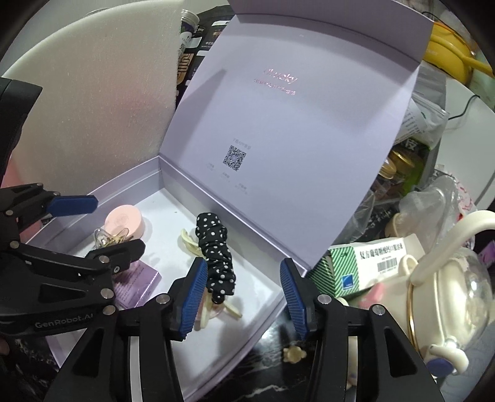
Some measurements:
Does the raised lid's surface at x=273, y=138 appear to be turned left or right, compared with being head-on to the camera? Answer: Left.
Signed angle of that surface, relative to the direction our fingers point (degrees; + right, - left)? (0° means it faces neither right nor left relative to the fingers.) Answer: -30
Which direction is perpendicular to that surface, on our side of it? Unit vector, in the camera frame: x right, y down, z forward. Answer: x=-0.47, y=0.05, z=-0.88
